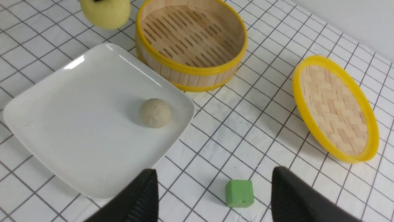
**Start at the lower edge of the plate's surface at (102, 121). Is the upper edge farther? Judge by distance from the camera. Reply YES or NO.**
YES

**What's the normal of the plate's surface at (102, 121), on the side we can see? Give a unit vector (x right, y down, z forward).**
x=0.18, y=-0.52, z=-0.83

